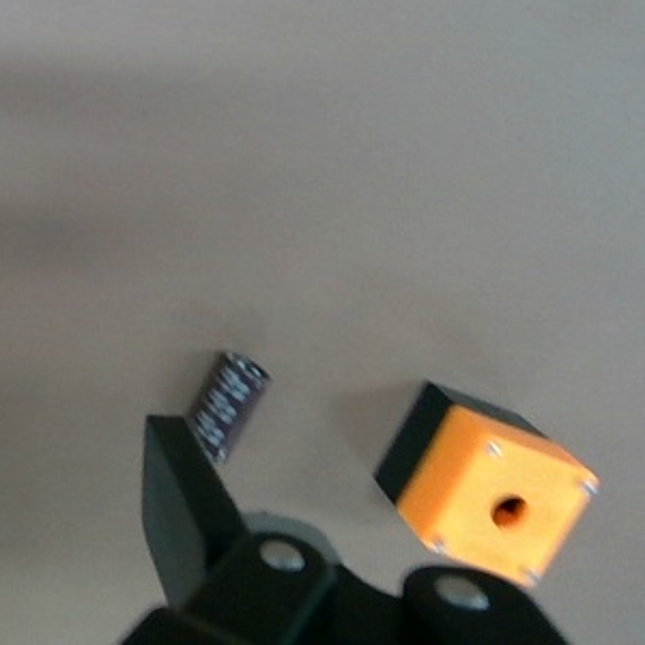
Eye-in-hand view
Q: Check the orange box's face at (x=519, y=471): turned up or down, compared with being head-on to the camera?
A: down
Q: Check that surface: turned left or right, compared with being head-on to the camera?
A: right
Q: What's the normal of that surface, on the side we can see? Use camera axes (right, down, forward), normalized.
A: x=0.38, y=0.38, z=-0.84
